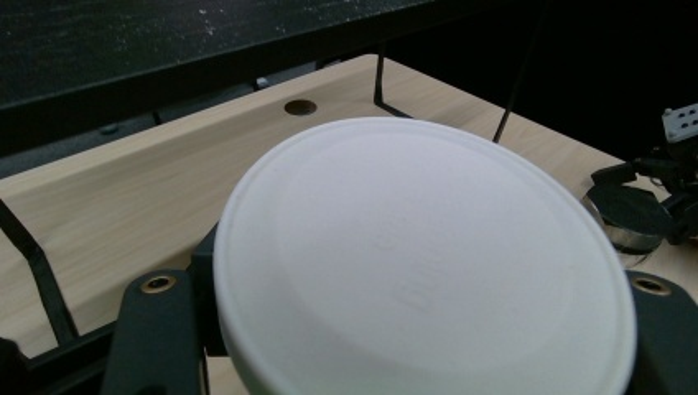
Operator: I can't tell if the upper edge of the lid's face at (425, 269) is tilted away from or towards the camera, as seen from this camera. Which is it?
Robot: Away
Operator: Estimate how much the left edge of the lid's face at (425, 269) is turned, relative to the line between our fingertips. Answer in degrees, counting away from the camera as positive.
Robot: -2
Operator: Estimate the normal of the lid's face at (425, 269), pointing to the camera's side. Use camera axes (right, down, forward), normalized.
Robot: x=0.04, y=-0.67, z=-0.74
